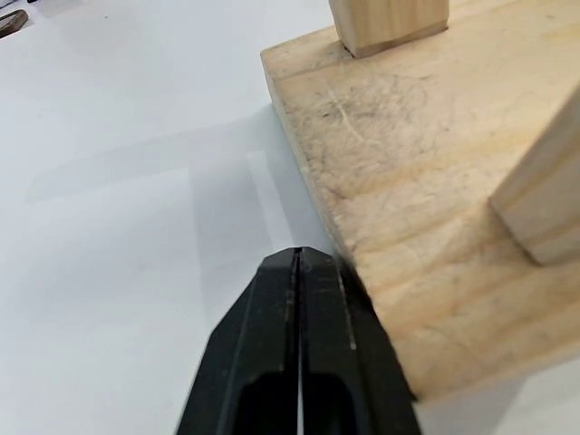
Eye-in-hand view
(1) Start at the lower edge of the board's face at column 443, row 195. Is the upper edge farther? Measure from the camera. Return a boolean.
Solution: True
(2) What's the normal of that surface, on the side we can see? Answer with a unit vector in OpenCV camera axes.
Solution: x=-0.17, y=-0.51, z=-0.84
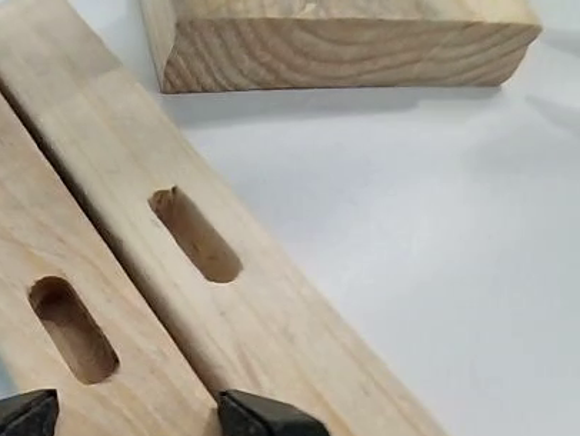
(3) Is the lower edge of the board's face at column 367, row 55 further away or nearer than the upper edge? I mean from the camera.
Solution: Further away.
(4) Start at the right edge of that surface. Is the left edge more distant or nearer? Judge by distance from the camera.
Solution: Nearer.
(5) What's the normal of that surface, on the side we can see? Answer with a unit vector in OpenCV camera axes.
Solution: x=0.30, y=0.71, z=-0.64
